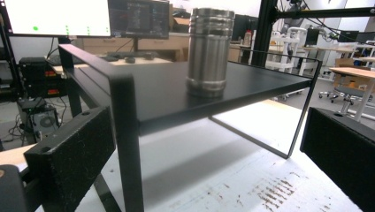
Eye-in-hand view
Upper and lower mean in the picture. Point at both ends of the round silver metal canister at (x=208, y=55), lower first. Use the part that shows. (x=204, y=96) and (x=212, y=8)
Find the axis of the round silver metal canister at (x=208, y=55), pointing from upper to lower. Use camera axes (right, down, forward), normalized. (-0.06, 0.93, 0.37)
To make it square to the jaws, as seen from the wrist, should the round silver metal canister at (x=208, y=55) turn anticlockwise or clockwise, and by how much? turn it anticlockwise by 3 deg
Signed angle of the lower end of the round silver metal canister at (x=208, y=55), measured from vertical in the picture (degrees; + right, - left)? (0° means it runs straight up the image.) -5
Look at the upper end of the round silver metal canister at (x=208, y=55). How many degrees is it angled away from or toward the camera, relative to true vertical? toward by 1 deg
